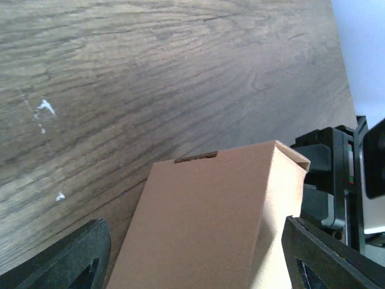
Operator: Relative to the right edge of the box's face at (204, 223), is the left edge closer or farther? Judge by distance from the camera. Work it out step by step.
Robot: Normal (right, down, forward): [-0.76, -0.43, -0.48]
Result: farther
